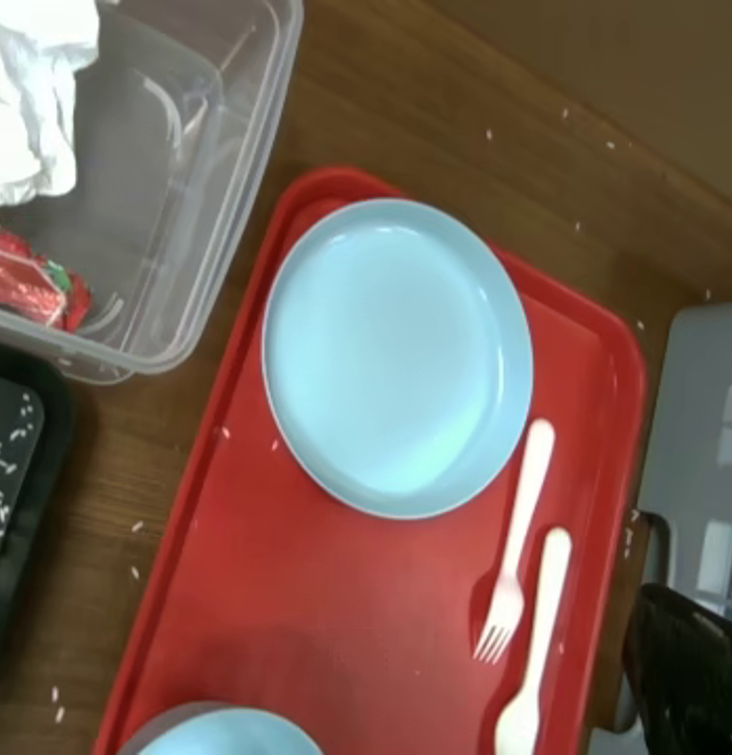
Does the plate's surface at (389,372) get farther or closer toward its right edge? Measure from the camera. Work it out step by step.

Normal (right, down, forward): x=0.49, y=-0.07, z=-0.87
Result: Farther

